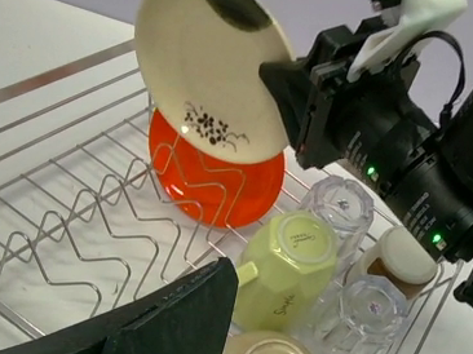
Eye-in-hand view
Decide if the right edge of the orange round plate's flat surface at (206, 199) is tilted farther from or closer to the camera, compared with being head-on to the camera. closer to the camera
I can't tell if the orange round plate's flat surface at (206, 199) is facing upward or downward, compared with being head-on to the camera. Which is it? downward
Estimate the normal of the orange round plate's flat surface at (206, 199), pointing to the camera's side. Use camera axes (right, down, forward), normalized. x=-0.47, y=0.20, z=-0.86
